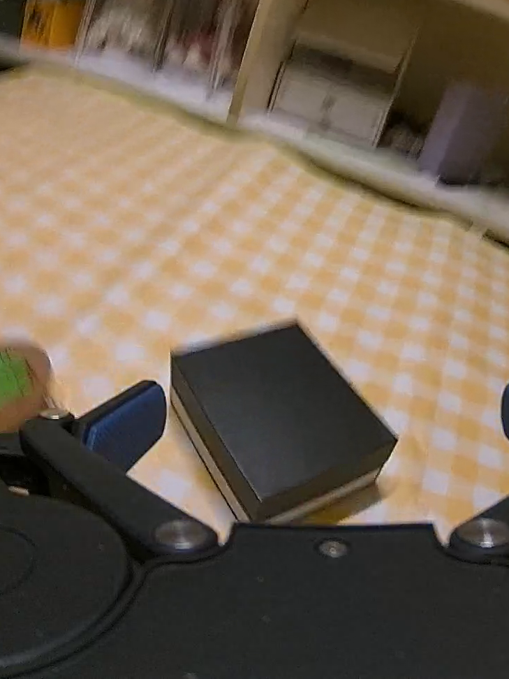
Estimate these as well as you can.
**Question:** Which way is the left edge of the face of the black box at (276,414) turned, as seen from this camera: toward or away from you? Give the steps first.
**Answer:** Normal (right, down, forward): (0.14, -0.69, -0.71)
Result: Toward

